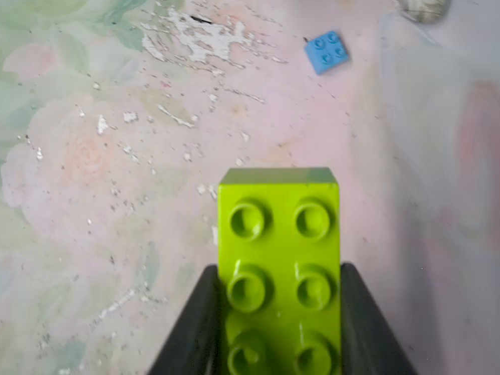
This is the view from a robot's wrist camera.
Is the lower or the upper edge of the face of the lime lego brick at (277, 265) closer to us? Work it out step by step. Normal (right, down, forward): (-0.06, 0.23, -0.97)
Result: Upper
